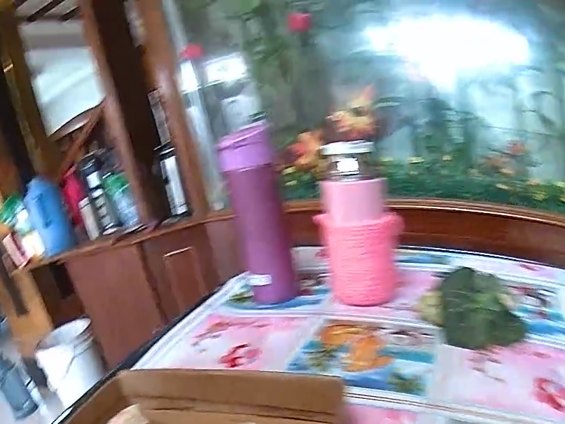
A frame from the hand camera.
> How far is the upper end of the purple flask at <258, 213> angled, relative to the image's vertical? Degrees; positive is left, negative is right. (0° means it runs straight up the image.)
12
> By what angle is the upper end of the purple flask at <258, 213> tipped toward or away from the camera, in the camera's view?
9 deg toward
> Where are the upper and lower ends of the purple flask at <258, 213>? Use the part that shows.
<239, 125> and <276, 303>
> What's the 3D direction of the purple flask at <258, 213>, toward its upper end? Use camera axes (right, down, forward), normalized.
x=-0.16, y=-0.97, z=-0.15
